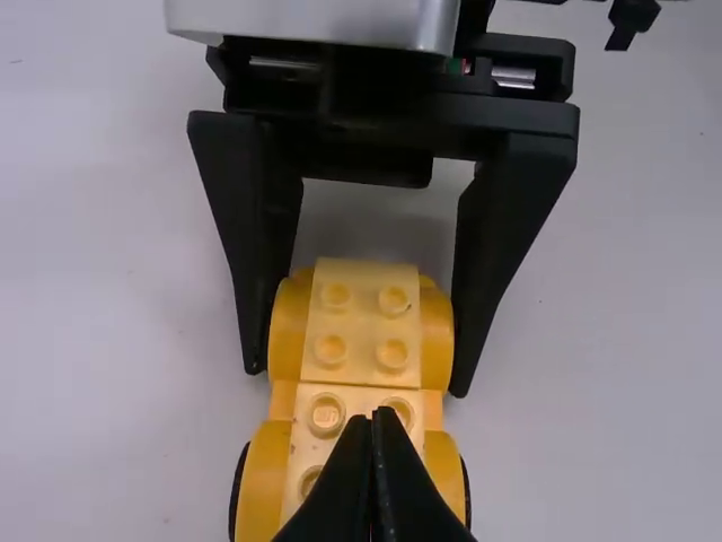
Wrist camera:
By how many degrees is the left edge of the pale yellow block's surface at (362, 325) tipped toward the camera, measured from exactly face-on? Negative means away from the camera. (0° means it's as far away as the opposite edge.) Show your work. Normal (right, down, forward): x=0.04, y=-0.55, z=-0.83
Result: 3
